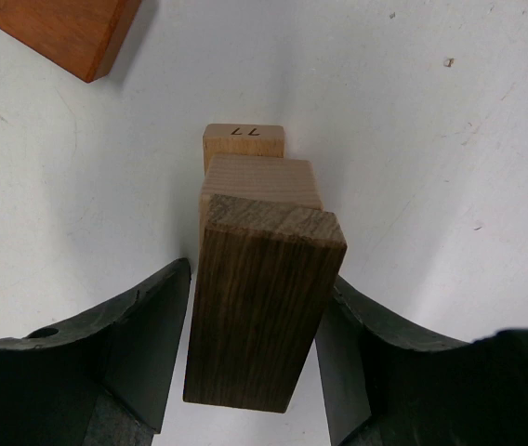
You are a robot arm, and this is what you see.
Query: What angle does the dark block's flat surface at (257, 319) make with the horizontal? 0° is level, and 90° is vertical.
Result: 1°.
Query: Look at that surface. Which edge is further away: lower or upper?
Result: Lower.
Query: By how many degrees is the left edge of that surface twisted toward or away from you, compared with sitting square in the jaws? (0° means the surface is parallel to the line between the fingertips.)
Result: Away by 1°.
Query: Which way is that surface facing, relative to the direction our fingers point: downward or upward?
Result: Up.
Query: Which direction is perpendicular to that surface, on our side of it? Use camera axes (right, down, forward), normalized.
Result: [-0.02, 0.50, -0.86]
